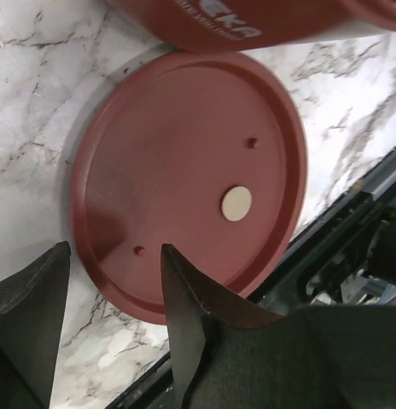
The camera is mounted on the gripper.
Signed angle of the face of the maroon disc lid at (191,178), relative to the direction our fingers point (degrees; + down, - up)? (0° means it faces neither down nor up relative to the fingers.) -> -34
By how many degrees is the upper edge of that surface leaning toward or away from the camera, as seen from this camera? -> Toward by 13°
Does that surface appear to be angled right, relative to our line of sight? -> Yes
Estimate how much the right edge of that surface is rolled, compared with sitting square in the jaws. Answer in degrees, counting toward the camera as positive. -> -26
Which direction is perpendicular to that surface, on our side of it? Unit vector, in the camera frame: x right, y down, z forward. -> x=0.60, y=0.25, z=-0.76
